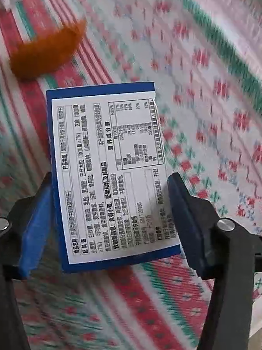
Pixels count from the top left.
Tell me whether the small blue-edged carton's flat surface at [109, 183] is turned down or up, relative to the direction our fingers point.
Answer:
up
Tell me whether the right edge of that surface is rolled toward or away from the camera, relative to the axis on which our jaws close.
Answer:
away
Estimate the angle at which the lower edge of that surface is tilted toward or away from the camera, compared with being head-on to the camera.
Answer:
toward by 1 deg
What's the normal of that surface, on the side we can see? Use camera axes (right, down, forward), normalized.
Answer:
x=0.23, y=-0.05, z=-0.97
